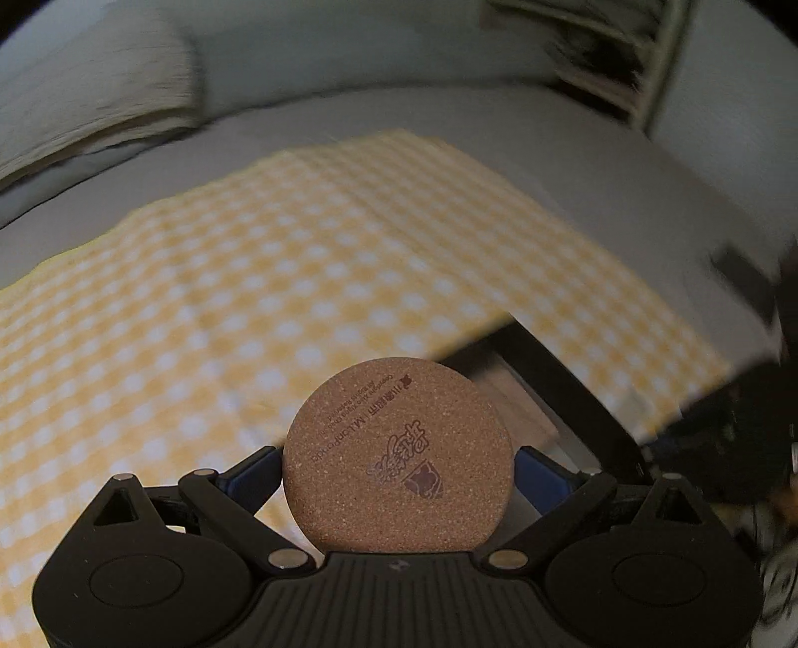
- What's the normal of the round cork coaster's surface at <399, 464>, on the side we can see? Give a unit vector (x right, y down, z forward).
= (-0.02, -0.54, -0.84)
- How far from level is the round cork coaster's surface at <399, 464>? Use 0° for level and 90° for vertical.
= 10 degrees.
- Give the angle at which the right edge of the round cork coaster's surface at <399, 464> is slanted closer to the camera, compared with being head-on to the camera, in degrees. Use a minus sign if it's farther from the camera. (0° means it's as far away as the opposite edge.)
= 1
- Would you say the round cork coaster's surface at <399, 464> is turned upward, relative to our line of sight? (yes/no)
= Yes.
